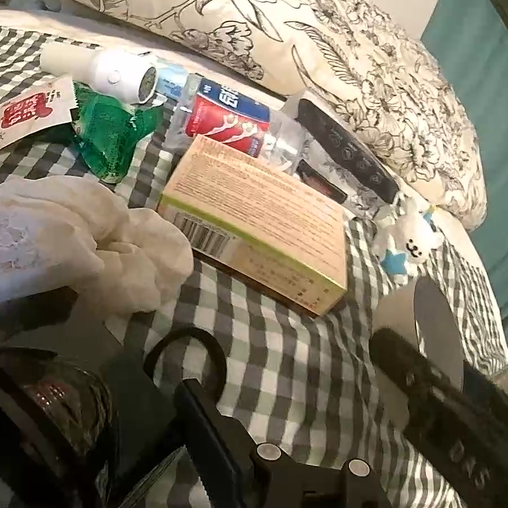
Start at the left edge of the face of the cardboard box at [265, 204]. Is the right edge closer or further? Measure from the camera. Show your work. Normal (right, down, forward): (0.44, -0.62, -0.66)
Result: Further.
